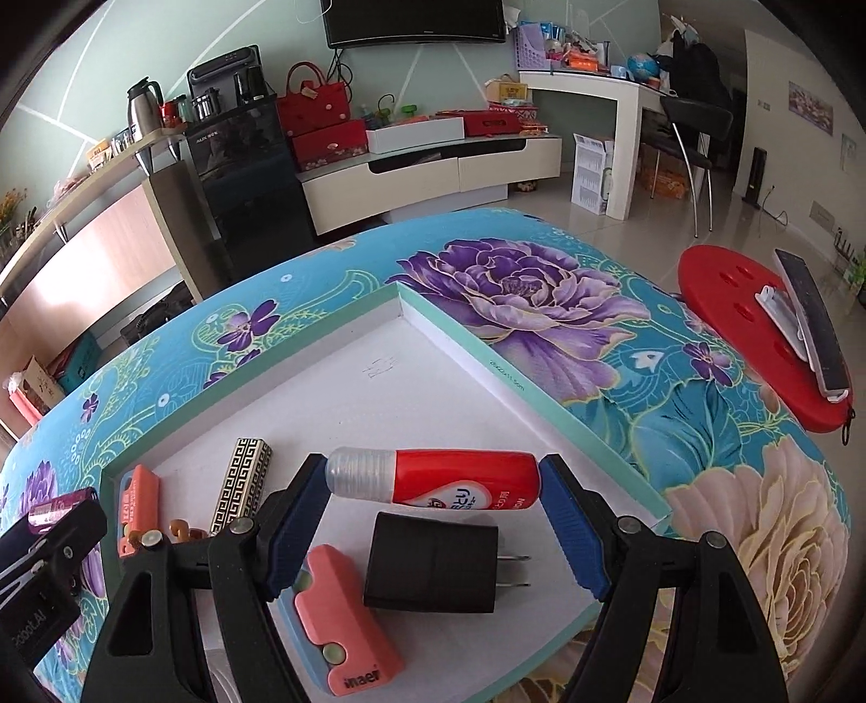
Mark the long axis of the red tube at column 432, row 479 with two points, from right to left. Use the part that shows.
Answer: column 540, row 479 and column 325, row 471
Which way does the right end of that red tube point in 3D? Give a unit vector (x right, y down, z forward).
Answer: (1.00, 0.05, 0.02)
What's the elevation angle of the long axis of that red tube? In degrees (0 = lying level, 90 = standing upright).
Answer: 10°.
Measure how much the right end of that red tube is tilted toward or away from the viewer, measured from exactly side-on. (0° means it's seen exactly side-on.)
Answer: 2° away.
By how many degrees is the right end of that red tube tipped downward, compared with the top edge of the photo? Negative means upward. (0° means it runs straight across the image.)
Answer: 2
